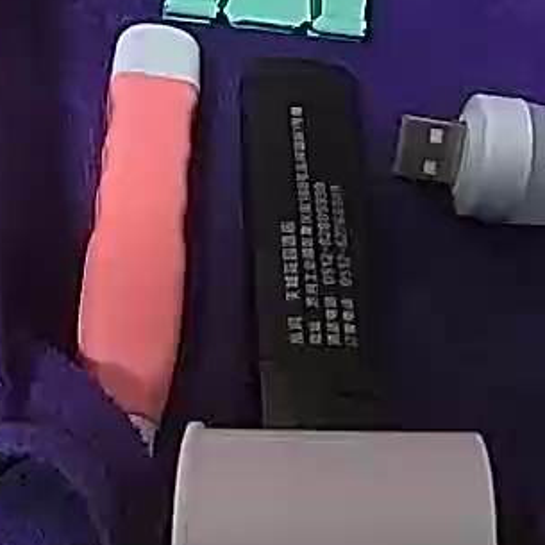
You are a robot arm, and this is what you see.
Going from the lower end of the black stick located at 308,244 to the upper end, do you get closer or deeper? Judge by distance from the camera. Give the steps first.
Ends: upper 299,55; lower 317,432
Axis, lower to upper (right, down, forward): [-0.02, -0.86, 0.50]
Result: deeper
